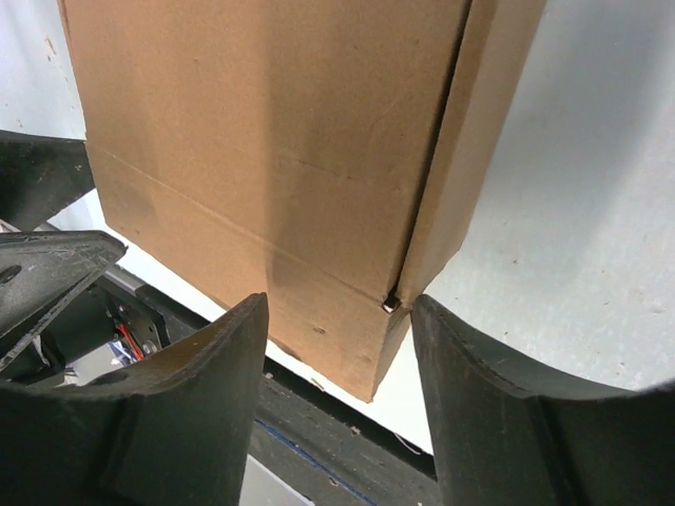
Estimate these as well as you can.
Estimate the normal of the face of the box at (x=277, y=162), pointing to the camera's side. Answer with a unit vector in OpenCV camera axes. [-0.63, 0.38, -0.68]
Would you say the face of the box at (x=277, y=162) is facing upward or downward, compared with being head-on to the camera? Downward
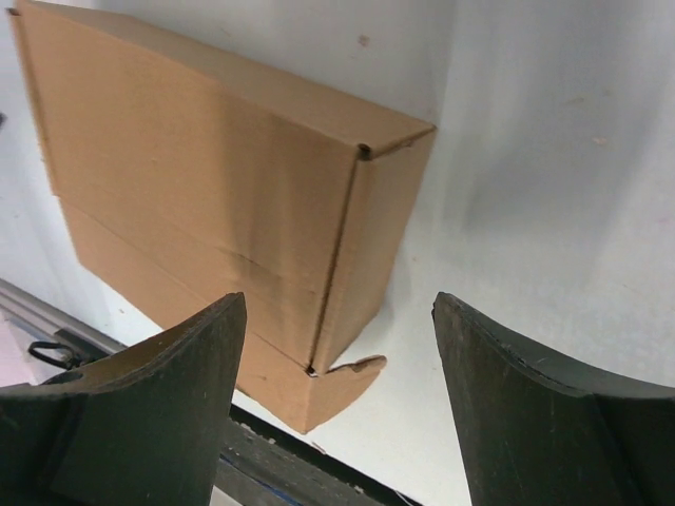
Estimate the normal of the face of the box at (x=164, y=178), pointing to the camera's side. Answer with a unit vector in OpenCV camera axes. [-0.52, 0.39, -0.76]
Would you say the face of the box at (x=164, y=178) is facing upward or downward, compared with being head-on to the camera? Downward
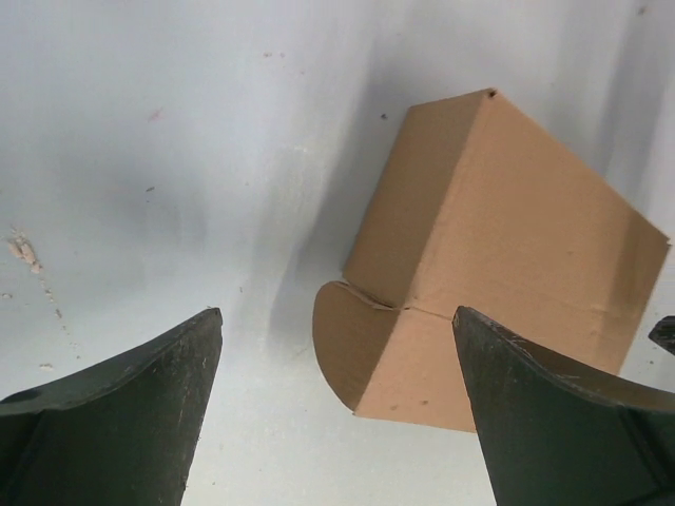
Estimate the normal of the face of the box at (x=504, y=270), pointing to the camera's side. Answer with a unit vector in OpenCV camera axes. [0.45, 0.17, -0.87]
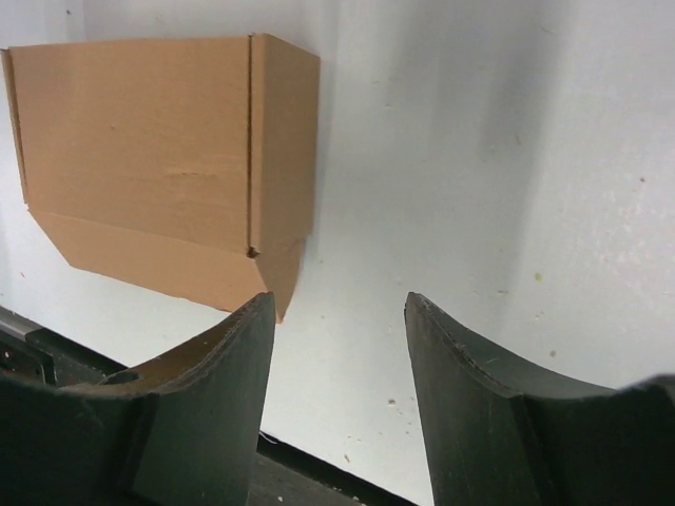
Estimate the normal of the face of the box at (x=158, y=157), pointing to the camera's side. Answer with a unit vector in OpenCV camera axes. [-0.44, 0.20, -0.87]
